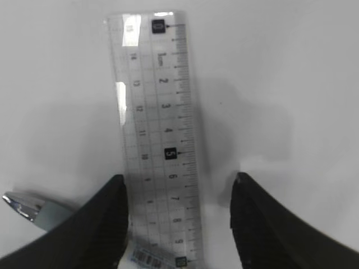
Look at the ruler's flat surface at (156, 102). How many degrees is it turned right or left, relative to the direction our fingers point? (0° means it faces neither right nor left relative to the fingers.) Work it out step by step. Normal (right, down, forward): x=0.00, y=0.30, z=-0.96
Fingers: x=-0.02, y=-0.45, z=0.89
Result: 1 degree left
